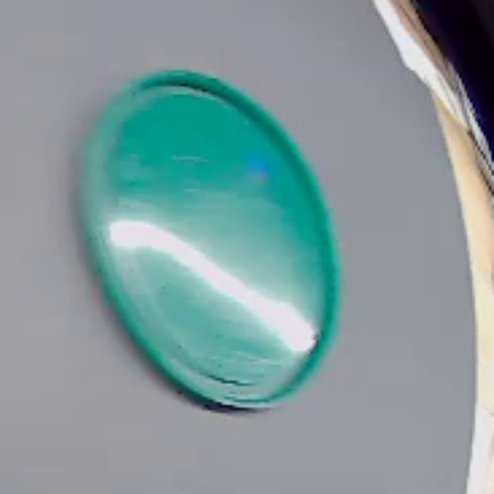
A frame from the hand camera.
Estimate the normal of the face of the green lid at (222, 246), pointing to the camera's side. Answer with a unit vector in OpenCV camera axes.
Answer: x=0.50, y=-0.28, z=-0.82
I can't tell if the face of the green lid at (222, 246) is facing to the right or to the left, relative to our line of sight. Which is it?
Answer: right
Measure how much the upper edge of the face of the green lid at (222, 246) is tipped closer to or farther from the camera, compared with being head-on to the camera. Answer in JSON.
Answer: {"direction": "farther", "degrees": 18}
